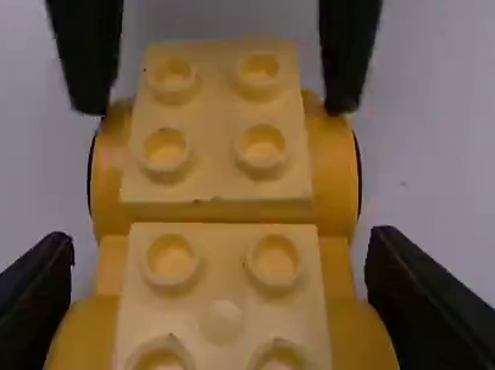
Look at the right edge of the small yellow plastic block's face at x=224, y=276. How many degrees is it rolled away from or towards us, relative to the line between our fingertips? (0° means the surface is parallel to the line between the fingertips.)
1° away.
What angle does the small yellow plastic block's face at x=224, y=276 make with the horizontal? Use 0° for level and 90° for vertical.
1°.
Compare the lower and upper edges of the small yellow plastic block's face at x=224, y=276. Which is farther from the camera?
Upper.
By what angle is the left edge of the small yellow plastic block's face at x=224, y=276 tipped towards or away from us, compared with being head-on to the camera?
0°.
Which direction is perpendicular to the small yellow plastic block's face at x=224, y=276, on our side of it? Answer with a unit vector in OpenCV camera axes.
(0.04, -0.50, -0.86)
